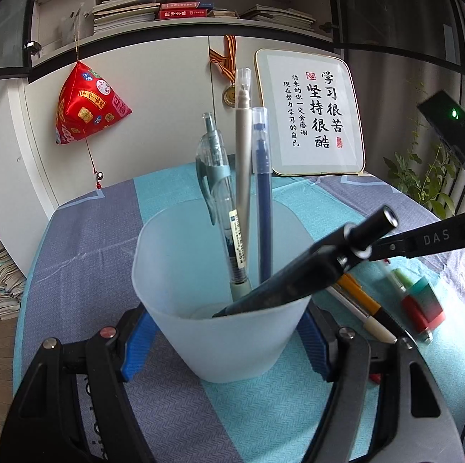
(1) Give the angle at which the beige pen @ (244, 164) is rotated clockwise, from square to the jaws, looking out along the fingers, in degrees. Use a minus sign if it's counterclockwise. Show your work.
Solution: Ends: lower (244, 262); upper (242, 67)
Axis, upper to lower (right, down, forward): x=0.01, y=0.92, z=0.39
Fingers: x=-0.02, y=-0.26, z=0.97
Result: -2
